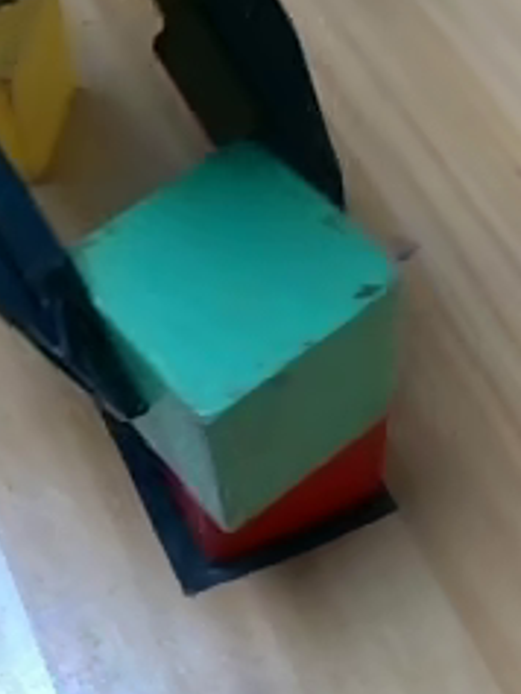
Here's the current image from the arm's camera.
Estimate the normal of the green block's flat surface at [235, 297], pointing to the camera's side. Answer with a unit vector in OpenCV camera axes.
(-0.06, -0.58, -0.81)
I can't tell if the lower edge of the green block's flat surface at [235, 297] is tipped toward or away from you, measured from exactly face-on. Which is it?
toward me
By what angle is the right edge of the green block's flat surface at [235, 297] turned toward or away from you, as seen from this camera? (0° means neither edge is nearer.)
6° toward me
